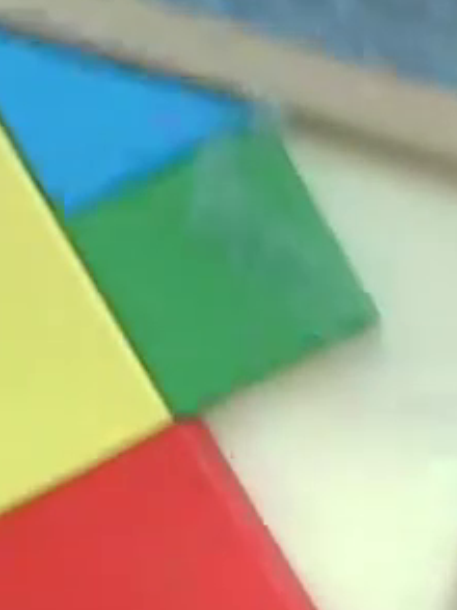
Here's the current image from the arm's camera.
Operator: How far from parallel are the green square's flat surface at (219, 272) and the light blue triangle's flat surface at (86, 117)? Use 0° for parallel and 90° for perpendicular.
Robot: 1 deg
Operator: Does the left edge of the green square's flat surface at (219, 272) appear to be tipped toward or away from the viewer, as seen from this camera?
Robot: away
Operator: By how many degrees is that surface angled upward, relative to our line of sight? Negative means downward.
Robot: 8
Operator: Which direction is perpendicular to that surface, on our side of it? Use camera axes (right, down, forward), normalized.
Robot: [-0.28, -0.11, -0.95]
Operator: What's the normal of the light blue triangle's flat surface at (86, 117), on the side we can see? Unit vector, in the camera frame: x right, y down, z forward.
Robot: [-0.28, -0.13, -0.95]
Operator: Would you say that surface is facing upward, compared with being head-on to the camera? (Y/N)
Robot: Y
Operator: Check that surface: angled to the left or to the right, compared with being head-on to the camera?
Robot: left
